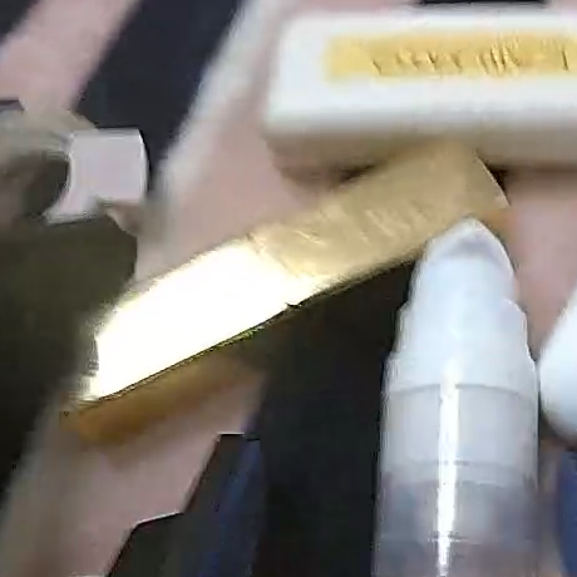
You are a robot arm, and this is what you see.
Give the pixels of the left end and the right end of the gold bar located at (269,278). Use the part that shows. (60,403) and (481,155)
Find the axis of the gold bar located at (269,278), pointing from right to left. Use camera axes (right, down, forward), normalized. (-0.86, 0.51, -0.05)
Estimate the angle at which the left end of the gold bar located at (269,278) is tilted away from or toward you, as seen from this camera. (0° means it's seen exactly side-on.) Toward by 2 deg
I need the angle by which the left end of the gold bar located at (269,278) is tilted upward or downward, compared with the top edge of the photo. Down by 30 deg
